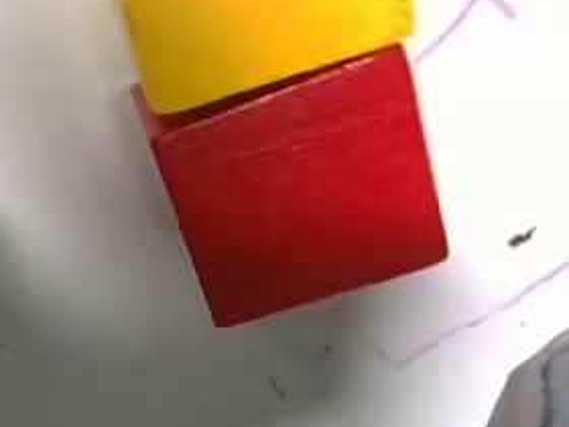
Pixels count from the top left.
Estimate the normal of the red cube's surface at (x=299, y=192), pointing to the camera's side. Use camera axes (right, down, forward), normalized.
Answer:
x=0.23, y=0.38, z=-0.90
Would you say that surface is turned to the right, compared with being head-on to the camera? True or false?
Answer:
True.
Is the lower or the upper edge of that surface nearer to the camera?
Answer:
Upper.
